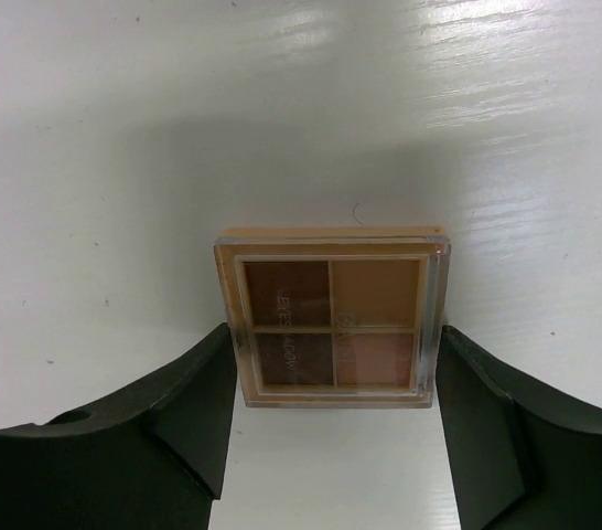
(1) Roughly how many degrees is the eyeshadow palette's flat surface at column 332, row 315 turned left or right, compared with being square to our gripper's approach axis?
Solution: 2° left
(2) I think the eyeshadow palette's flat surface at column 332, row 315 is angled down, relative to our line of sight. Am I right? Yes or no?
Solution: yes
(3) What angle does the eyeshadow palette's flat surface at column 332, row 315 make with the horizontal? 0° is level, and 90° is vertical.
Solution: 1°
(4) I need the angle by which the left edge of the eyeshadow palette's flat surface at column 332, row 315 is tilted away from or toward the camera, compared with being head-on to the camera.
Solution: 3° away from the camera
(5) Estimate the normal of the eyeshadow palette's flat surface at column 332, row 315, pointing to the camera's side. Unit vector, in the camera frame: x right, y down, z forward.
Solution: x=-0.11, y=0.51, z=-0.85
